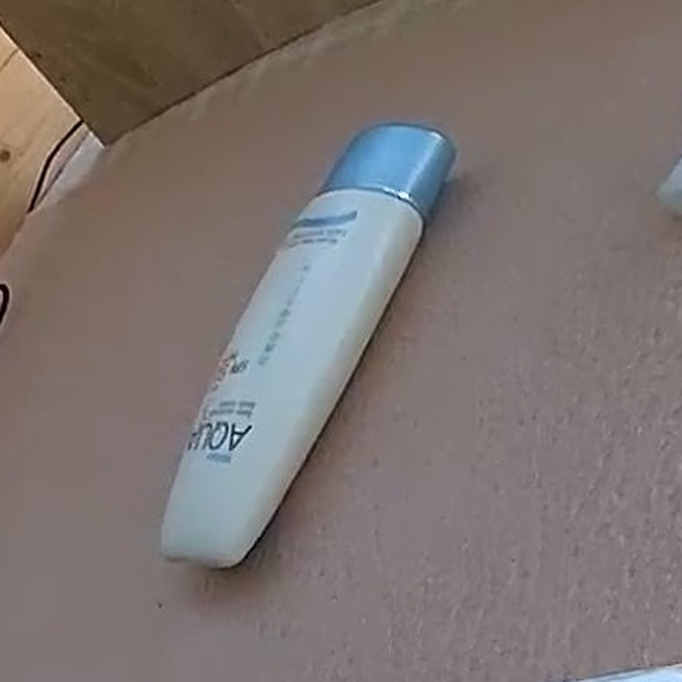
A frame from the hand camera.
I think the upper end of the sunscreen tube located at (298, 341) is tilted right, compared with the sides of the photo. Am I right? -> yes
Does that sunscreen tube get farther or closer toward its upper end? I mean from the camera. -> farther
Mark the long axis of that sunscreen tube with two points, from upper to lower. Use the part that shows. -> (419, 121) and (194, 570)
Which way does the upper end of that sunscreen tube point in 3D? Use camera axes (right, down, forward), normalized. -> x=0.39, y=-0.84, z=0.37
